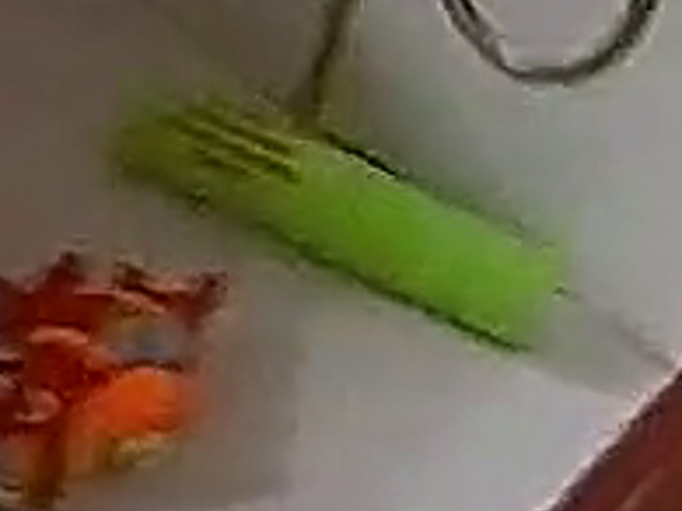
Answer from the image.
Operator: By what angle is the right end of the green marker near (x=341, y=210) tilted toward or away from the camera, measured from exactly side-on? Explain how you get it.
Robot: Ends: right (x=555, y=312); left (x=124, y=109)
Axis, left to right (right, down, forward): (0.91, 0.42, -0.01)
Result: Toward by 1 deg.
